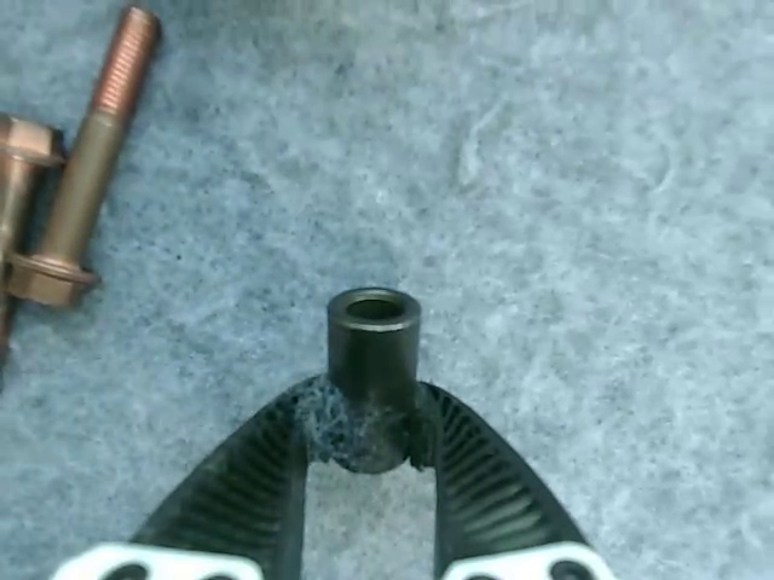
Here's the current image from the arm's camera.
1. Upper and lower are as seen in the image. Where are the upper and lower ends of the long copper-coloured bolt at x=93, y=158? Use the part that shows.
x=145, y=11 and x=42, y=303
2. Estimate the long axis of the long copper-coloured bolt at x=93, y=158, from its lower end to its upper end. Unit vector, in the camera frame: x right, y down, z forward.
(0.27, -0.96, 0.10)
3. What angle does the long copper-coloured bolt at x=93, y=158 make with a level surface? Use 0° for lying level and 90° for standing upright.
7 degrees.
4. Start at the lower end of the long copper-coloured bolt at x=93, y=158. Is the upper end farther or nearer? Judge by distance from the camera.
Farther.
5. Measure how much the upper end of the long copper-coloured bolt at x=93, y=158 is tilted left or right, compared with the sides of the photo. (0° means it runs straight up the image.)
Right by 19 degrees.
